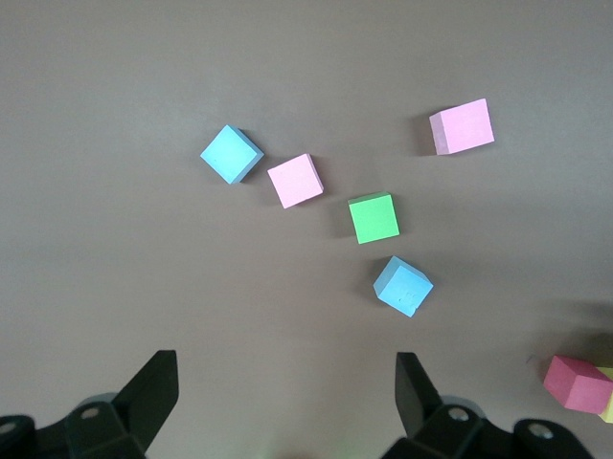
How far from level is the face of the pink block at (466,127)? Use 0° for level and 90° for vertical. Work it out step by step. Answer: Normal (right, down, forward): [-0.06, 0.17, -0.98]
Up: [-0.06, 0.19, -0.98]
Result: 1 deg
